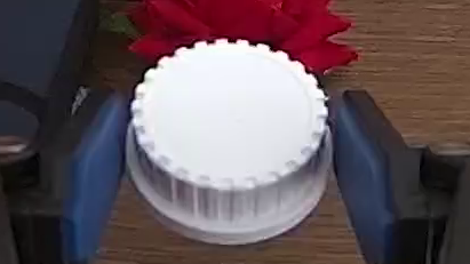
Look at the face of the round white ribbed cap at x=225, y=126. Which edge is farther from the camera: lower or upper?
The upper edge.

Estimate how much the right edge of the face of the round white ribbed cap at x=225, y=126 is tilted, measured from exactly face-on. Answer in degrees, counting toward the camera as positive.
-1

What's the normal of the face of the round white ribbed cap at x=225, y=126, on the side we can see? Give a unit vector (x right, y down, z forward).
[0.03, -0.58, -0.81]

